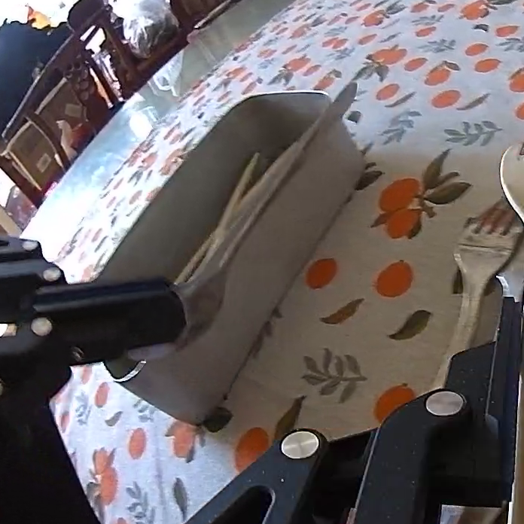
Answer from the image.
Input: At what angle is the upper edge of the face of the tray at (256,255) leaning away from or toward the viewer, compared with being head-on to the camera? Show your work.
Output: Normal (right, down, forward): (0.58, 0.23, -0.78)
Result: 15 degrees toward
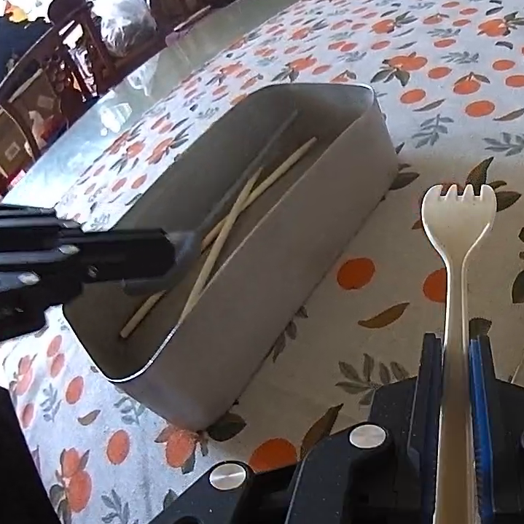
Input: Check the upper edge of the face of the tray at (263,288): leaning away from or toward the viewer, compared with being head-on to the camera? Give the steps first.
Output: Normal (right, down, forward): (0.63, 0.26, -0.73)
Result: toward
